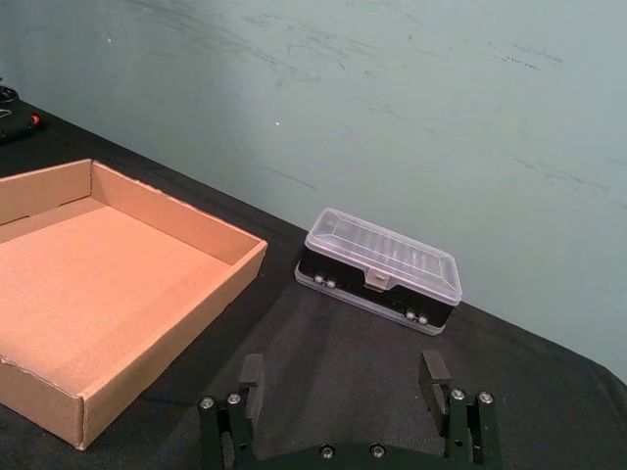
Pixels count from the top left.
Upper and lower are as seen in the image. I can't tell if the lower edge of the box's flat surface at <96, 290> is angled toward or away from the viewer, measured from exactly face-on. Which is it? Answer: toward the viewer
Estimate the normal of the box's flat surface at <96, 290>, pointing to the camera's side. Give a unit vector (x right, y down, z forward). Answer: [0.32, -0.84, -0.45]
